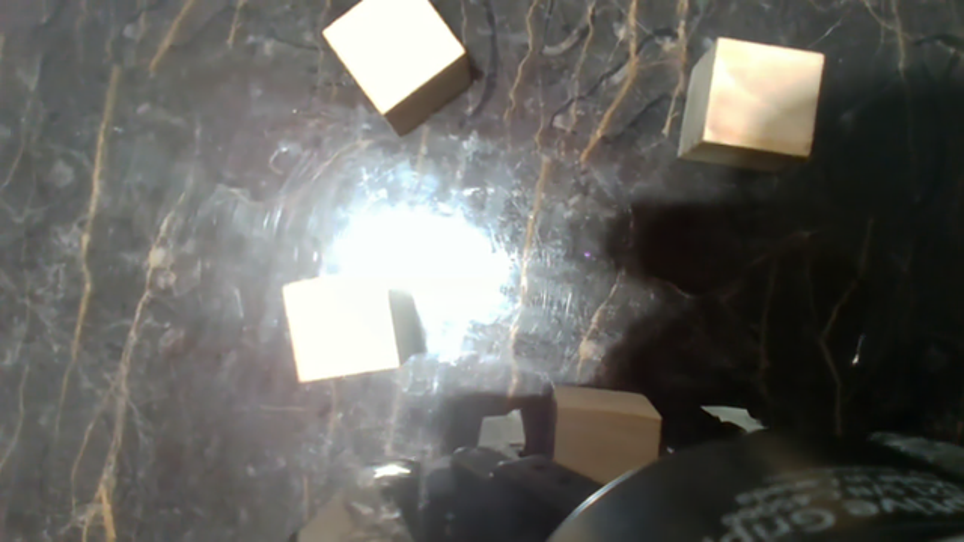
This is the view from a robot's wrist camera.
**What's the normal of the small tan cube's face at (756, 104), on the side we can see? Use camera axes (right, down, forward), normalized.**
[-0.06, 0.00, -1.00]

